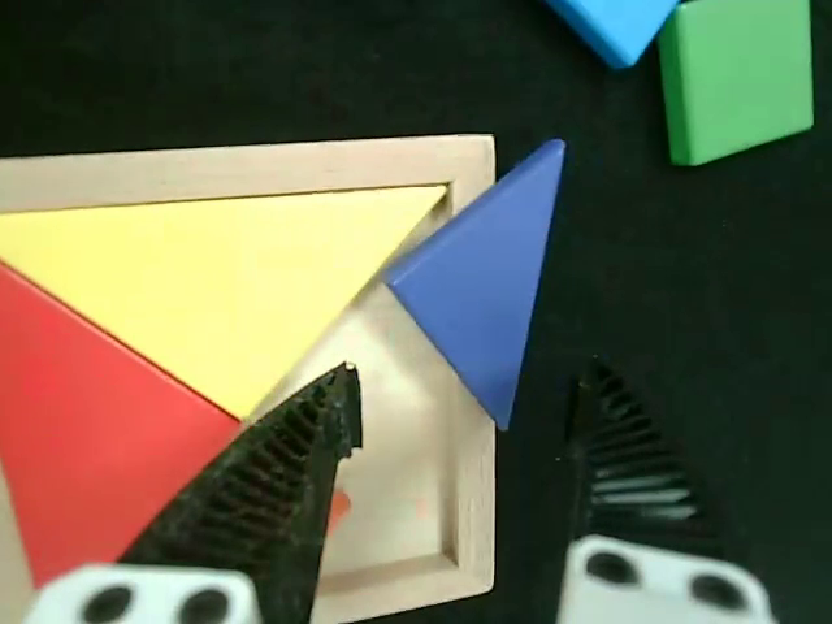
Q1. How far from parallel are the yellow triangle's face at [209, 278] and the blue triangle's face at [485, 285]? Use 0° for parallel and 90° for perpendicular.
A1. 3 degrees

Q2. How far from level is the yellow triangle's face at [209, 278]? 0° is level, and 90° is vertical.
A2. 1 degree

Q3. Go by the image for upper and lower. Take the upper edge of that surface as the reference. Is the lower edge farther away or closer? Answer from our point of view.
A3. Farther away

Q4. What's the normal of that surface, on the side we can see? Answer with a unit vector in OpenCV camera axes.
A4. [0.25, 0.28, -0.93]

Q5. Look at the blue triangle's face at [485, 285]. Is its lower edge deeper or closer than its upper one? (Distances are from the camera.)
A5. Deeper

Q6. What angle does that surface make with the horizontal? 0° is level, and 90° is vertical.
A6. 3 degrees

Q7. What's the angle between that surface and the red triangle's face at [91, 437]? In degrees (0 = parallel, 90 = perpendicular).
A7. 4 degrees

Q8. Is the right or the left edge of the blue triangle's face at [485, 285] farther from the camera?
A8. Right

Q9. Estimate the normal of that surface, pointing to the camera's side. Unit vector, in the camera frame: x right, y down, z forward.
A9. [0.30, 0.29, -0.91]

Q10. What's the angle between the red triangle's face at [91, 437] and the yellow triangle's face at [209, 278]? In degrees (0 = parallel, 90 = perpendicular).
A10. 1 degree

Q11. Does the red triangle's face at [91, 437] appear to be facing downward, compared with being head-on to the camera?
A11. Yes

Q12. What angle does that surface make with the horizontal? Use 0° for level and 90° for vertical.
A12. 2 degrees

